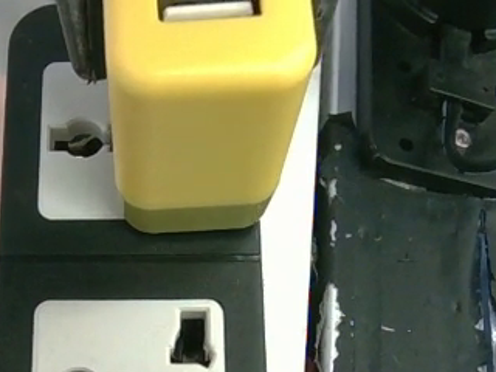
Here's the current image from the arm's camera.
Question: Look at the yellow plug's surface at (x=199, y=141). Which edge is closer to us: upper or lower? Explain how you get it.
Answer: Normal (right, down, forward): (0.06, 0.87, -0.49)
Result: the upper edge

